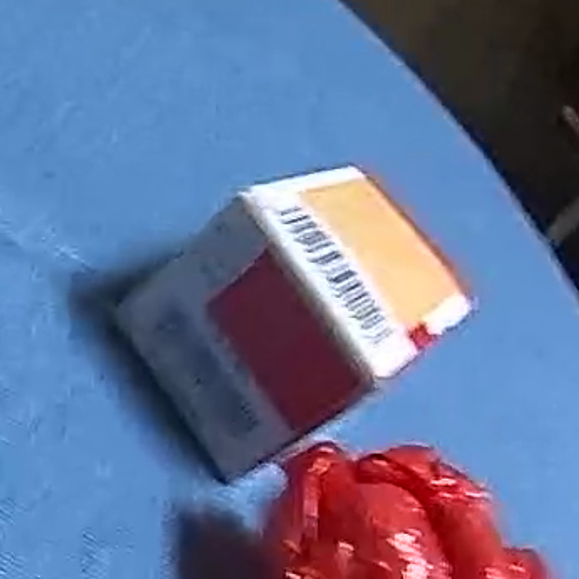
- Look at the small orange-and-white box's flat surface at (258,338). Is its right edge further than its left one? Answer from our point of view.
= nope
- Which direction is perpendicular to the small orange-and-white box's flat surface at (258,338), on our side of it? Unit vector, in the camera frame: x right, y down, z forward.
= x=-0.32, y=-0.04, z=-0.95
